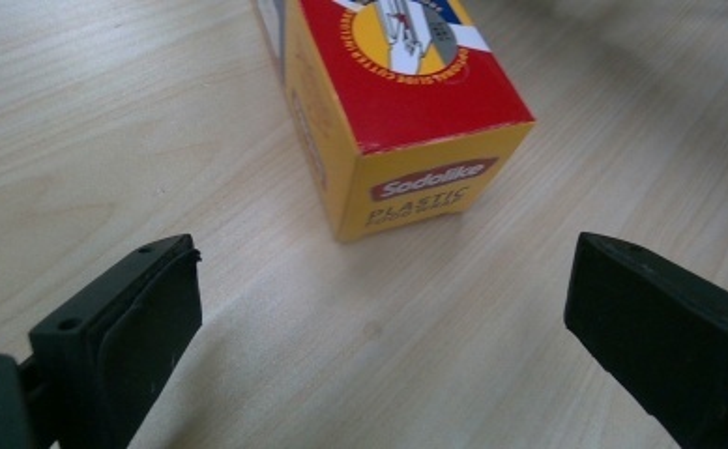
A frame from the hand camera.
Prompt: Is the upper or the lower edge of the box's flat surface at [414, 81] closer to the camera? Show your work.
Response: Normal (right, down, forward): x=0.19, y=-0.43, z=-0.88
Result: The lower edge.

